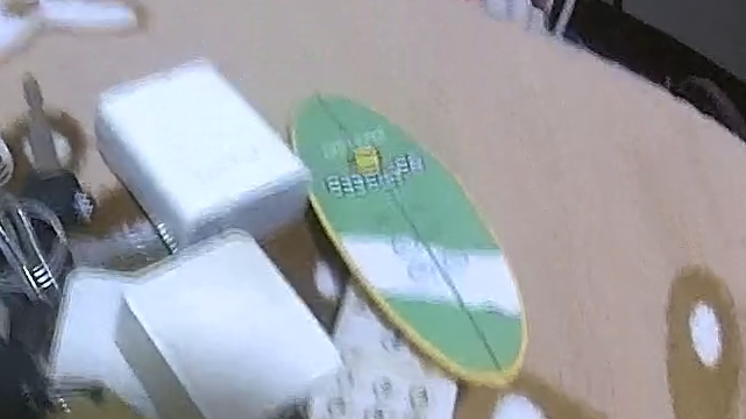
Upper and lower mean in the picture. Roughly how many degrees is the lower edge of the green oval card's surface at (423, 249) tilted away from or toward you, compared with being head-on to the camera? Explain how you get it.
Normal (right, down, forward): [0.01, -0.73, -0.69]
Result: toward by 44°
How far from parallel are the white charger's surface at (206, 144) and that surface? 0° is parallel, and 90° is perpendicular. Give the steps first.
Normal (right, down, forward): [0.28, -0.61, -0.74]
Other normal: [0.01, -0.73, -0.69]
Result: 17°
